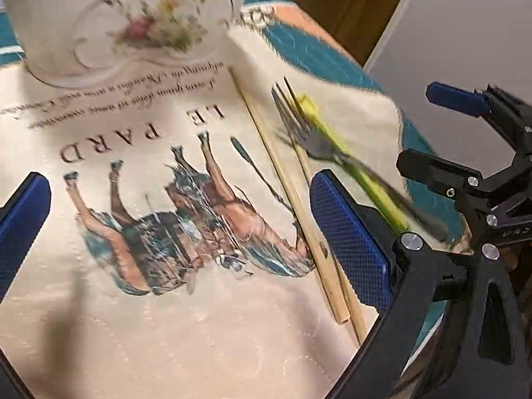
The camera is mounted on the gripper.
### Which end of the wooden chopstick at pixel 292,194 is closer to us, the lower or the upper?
Lower

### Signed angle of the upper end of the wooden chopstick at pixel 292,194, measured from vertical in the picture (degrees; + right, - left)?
-24

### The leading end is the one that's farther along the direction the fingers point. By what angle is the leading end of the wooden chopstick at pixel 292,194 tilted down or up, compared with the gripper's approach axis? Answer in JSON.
{"direction": "up", "degrees": 30}

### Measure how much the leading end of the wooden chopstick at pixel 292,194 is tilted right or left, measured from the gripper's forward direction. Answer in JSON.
{"direction": "left", "degrees": 15}

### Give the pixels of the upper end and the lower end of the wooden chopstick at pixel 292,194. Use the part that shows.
230,67 and 345,321

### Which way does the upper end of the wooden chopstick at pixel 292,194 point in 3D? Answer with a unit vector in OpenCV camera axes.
x=-0.37, y=-0.87, z=0.32

